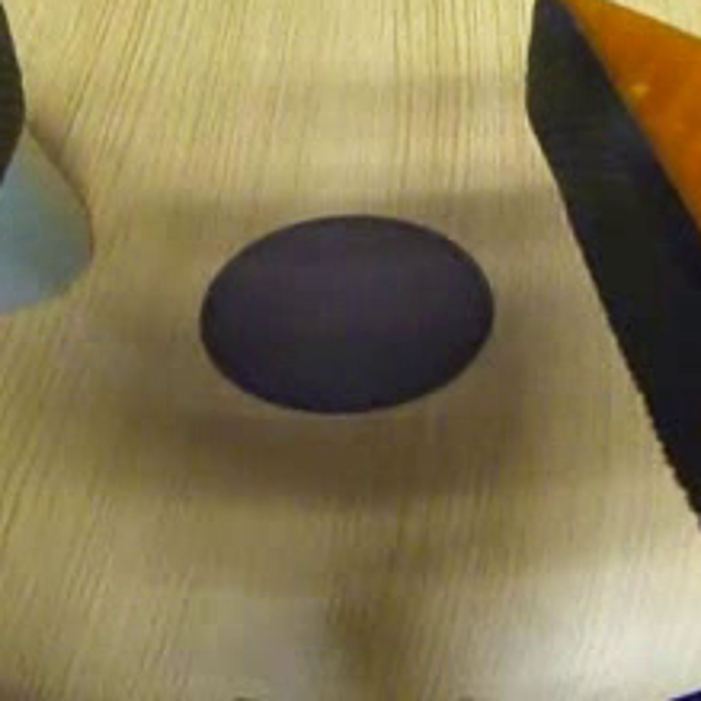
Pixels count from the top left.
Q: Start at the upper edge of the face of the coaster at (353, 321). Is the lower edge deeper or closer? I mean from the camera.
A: closer
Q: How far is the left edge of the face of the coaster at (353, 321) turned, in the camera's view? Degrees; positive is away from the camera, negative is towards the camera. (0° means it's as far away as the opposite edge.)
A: 7
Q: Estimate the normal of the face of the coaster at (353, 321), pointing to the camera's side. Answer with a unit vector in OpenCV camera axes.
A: (-0.11, -0.33, -0.94)
